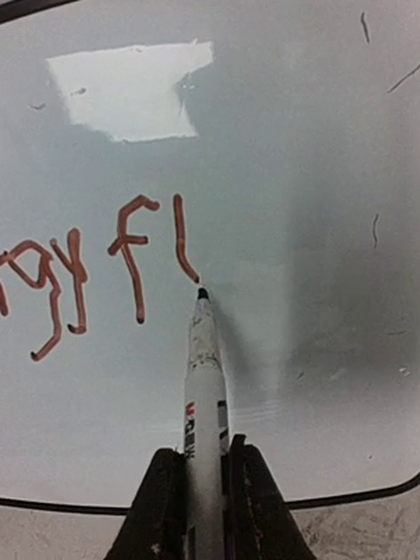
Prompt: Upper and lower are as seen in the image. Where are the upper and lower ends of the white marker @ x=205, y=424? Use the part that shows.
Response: x=203, y=289 and x=208, y=559

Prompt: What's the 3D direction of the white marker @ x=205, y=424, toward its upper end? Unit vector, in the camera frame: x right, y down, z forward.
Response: [-0.02, -0.43, 0.90]

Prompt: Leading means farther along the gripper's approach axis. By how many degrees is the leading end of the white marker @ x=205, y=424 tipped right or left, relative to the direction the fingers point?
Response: 1° left.

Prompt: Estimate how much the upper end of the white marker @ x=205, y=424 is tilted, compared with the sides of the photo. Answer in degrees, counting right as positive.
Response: -1

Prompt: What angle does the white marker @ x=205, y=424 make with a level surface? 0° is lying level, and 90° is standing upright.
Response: 33°.

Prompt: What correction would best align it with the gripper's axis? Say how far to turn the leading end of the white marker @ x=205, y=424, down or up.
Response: Turn it 7° up.

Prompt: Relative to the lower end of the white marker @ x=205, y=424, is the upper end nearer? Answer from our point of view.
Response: Nope.

